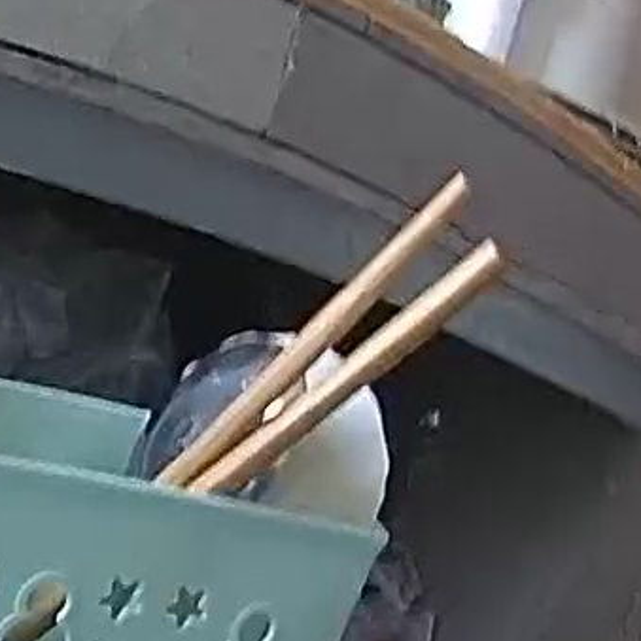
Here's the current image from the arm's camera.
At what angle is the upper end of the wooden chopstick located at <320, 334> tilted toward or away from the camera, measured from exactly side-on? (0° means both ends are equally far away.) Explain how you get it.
Ends: upper <467, 178>; lower <166, 490>
Axis, lower to upper (right, down, forward): [0.71, -0.70, -0.06]
Result: 4° toward.
